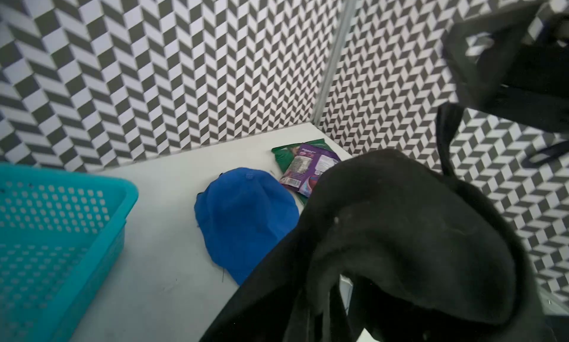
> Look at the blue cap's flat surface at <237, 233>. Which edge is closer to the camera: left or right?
right
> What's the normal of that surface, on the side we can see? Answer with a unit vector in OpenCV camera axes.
(-0.18, -0.10, -0.98)
